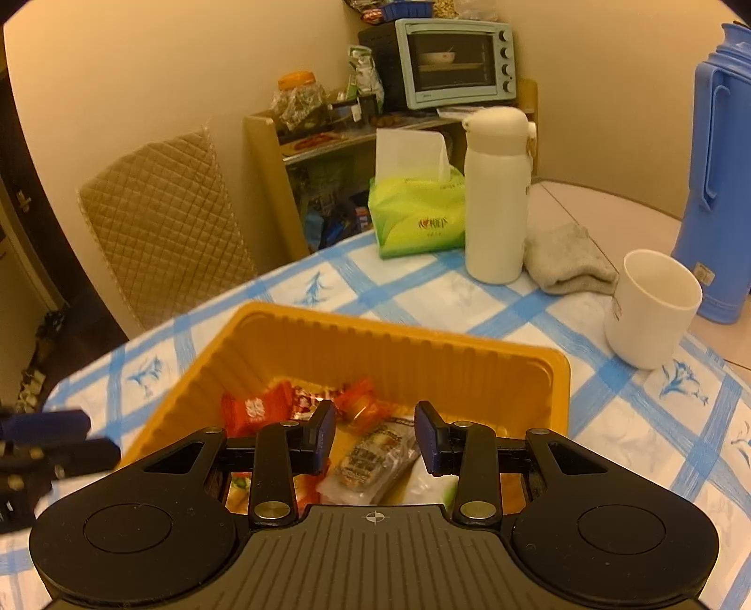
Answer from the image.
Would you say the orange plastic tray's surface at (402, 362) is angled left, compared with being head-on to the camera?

yes

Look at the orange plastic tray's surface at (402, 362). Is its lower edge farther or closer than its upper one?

farther

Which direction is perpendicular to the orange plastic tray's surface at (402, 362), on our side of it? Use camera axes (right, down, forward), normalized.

x=-0.40, y=0.42, z=-0.82

